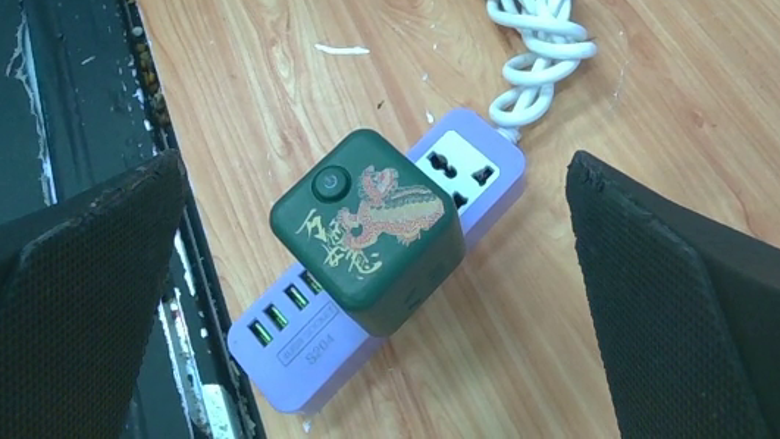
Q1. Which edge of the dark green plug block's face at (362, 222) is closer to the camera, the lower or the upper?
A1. The lower edge

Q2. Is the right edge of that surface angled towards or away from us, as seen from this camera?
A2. Towards us

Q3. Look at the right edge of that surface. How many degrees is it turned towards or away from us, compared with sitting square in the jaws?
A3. Towards us by 9 deg

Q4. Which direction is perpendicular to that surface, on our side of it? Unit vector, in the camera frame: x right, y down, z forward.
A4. (-0.17, -0.33, -0.93)

